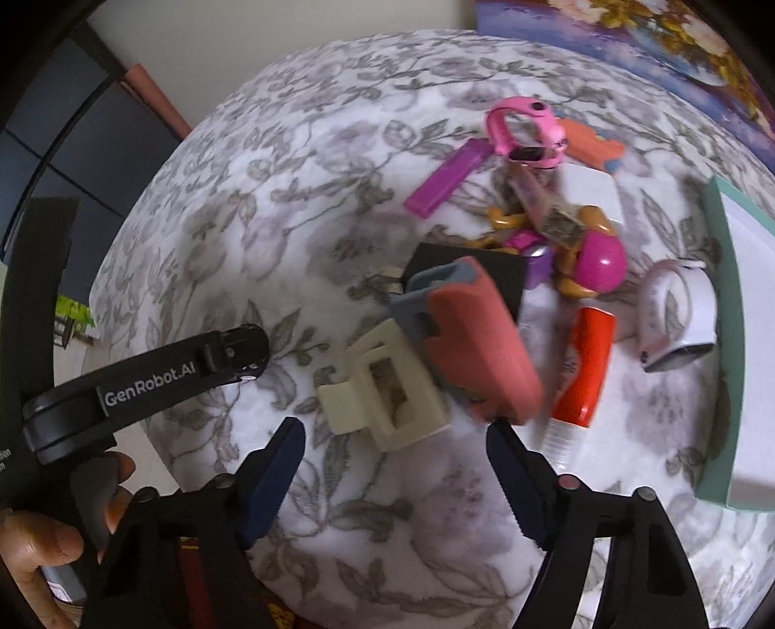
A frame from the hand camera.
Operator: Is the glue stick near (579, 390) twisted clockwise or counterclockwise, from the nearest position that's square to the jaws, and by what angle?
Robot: CW by 16 deg
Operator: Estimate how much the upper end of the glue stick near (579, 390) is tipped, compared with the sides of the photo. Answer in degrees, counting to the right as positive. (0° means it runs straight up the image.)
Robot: 15
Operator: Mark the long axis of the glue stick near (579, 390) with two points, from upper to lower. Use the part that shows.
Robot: (596, 307) and (551, 470)
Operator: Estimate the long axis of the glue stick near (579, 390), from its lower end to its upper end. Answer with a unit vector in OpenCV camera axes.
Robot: x=0.28, y=-0.96, z=0.09
